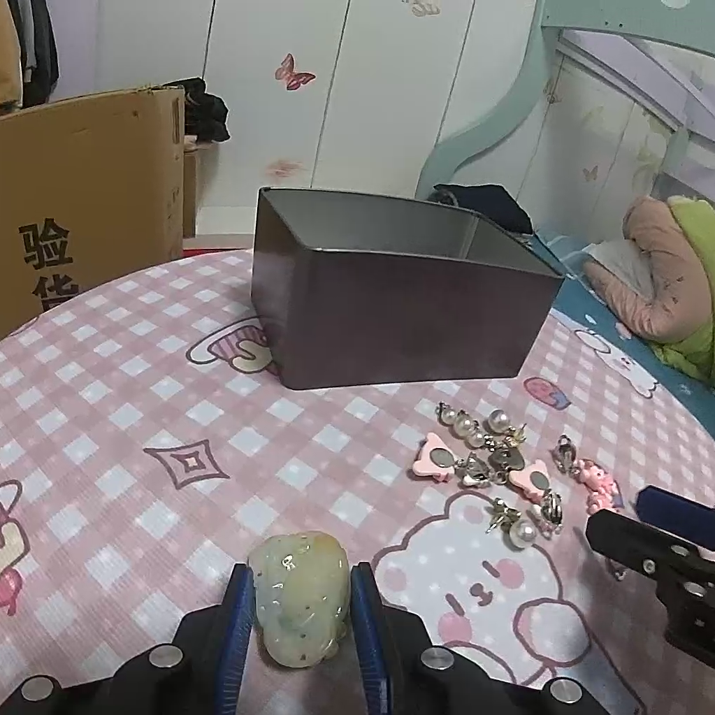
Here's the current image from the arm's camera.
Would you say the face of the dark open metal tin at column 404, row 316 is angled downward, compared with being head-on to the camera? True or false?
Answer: True
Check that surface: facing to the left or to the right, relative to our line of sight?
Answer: Right
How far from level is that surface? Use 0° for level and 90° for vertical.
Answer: 90 deg
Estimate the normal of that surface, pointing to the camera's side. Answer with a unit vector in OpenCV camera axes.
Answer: [0.34, 0.60, -0.72]
